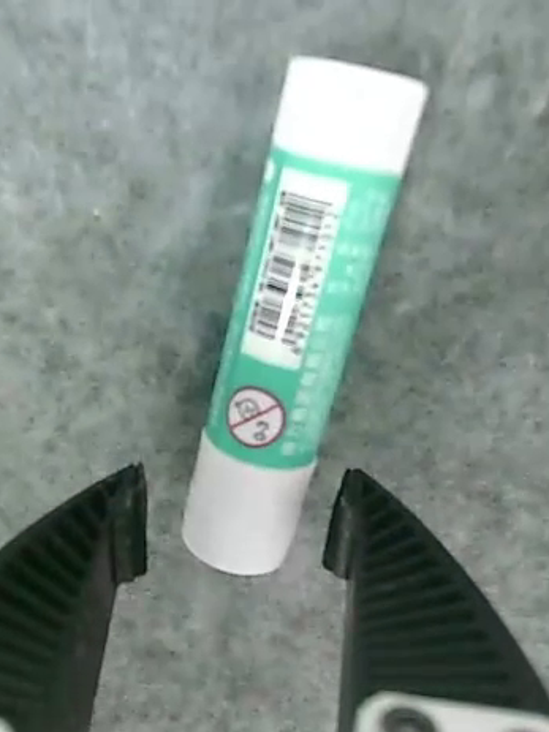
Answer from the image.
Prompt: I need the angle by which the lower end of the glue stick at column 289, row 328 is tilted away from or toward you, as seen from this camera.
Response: 20 degrees away

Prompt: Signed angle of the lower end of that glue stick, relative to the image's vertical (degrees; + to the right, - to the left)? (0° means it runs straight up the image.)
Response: -14

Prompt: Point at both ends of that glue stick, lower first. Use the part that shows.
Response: column 230, row 573 and column 352, row 64

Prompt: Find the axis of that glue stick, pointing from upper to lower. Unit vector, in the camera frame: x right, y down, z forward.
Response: (-0.21, 0.91, 0.35)

